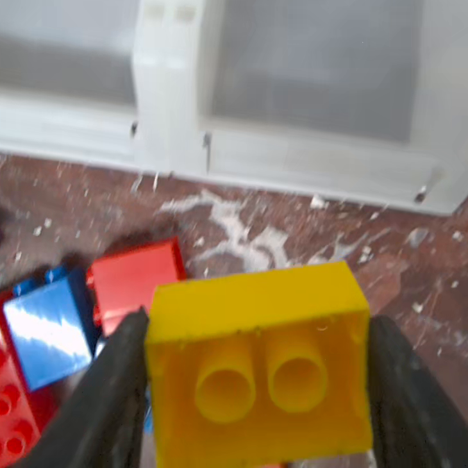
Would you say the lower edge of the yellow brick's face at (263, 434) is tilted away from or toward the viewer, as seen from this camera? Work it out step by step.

Normal (right, down, forward): (0.03, 0.30, -0.95)
Result: Away from the viewer.

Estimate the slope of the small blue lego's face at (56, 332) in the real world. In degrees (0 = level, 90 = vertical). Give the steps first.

Normal (right, down, forward): (-0.03, 0.24, -0.97)
Up: (-0.04, 0.25, -0.97)
Result: 1 degree.

